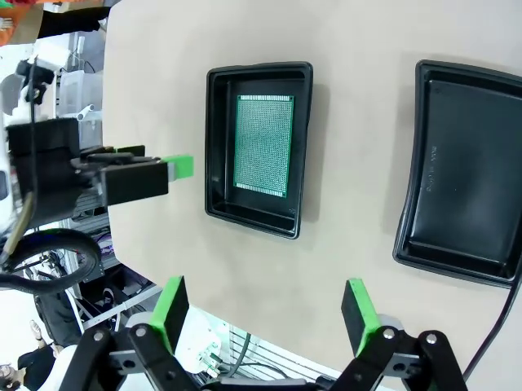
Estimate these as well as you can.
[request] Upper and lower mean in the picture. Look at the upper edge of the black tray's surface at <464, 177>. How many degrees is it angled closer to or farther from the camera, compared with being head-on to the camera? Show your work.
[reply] Normal (right, down, forward): [-0.54, 0.19, -0.82]
Result: Closer by 8 deg.
